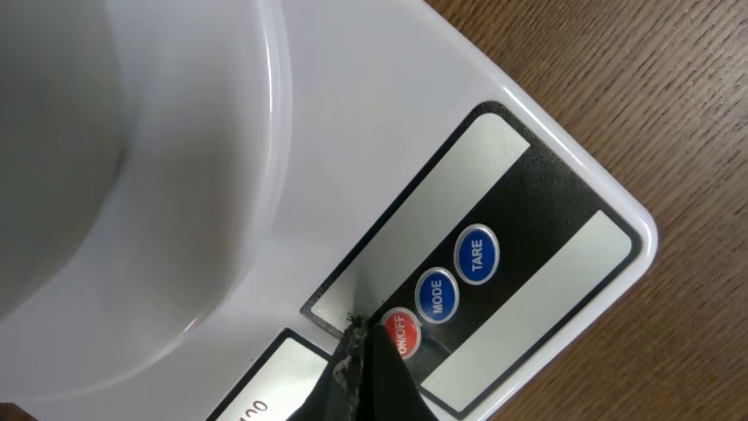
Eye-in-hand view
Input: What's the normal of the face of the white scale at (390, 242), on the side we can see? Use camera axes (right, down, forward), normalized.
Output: [0.00, 0.25, -0.97]
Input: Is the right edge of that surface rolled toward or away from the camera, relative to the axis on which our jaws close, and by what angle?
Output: 0 deg
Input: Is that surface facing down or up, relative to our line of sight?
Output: down
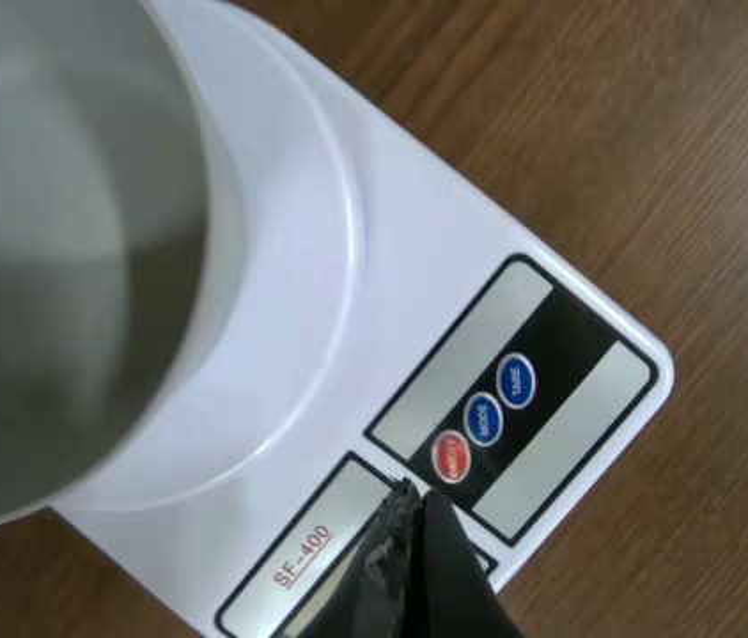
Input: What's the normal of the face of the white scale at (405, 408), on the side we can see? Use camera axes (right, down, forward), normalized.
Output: [-0.09, 0.09, -0.99]
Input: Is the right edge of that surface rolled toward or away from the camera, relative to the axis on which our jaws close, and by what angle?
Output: 0 deg
